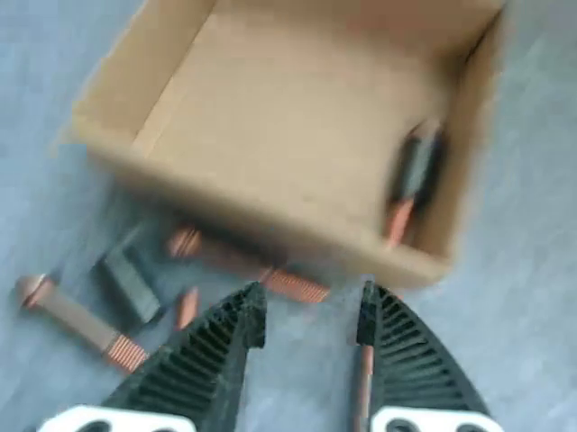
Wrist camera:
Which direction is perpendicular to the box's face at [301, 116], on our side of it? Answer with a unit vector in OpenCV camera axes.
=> (0.06, -0.29, -0.96)
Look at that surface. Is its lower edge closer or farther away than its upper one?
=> closer
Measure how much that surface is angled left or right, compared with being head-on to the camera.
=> 6 degrees right
